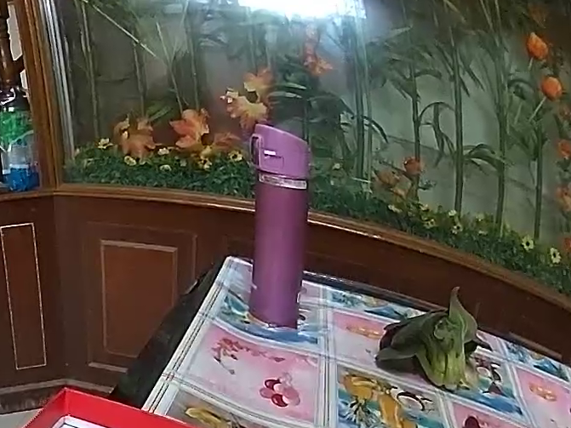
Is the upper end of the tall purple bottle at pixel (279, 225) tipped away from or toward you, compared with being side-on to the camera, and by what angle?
Toward by 12 deg.
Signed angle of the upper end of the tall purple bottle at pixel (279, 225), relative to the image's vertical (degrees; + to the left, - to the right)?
-3
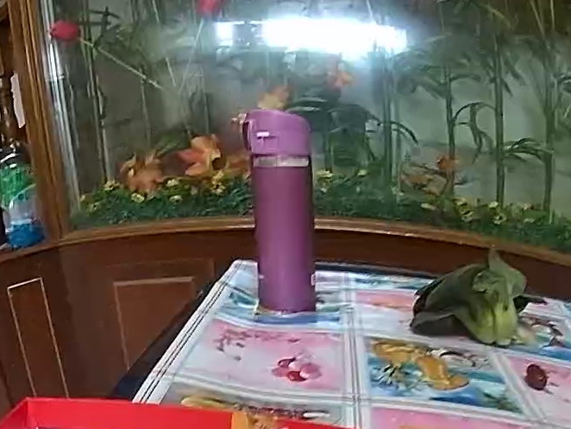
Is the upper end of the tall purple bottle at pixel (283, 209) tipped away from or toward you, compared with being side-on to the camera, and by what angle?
Toward by 8 deg.
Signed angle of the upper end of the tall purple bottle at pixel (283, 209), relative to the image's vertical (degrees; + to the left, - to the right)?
2
